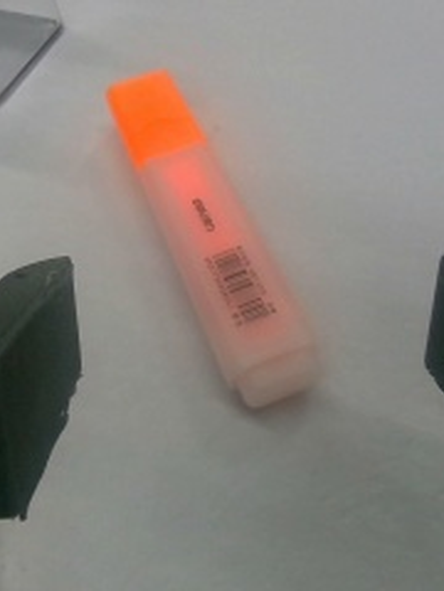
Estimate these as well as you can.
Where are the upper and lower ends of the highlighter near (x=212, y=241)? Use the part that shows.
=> (x=132, y=75) and (x=288, y=397)
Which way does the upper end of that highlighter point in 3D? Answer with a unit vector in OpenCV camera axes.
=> [-0.37, -0.80, 0.48]
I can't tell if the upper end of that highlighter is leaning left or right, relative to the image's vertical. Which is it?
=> left
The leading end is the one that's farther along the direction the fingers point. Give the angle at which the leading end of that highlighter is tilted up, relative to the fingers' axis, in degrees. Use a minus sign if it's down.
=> 41
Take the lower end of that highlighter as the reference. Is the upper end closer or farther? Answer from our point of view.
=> farther
